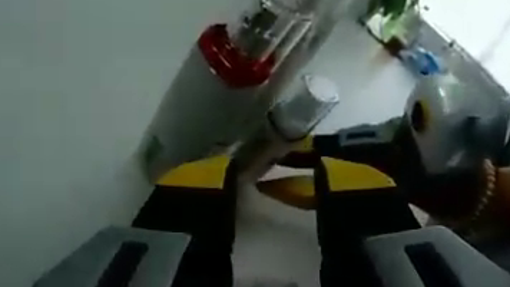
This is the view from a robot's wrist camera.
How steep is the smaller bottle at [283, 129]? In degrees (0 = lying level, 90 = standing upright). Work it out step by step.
Ends: upper [329, 80]; lower [235, 175]
Axis, lower to upper (right, down, forward): x=0.53, y=-0.55, z=-0.64
Up: x=0.52, y=-0.56, z=-0.64
Result: 89 deg

